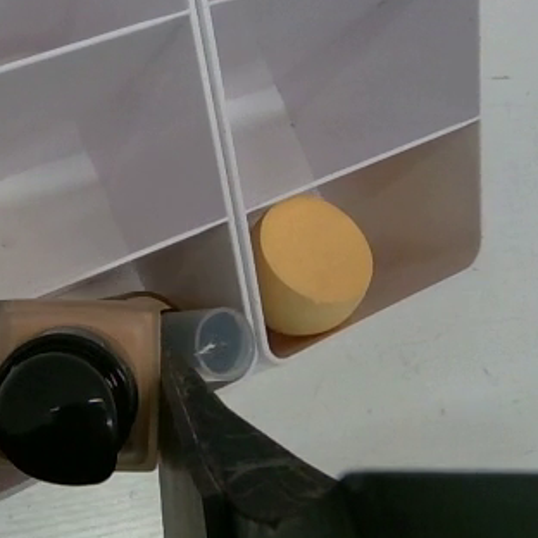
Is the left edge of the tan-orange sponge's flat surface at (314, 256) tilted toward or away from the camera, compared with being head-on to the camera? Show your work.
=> Normal (right, down, forward): (0.50, -0.31, -0.81)
Result: Toward.
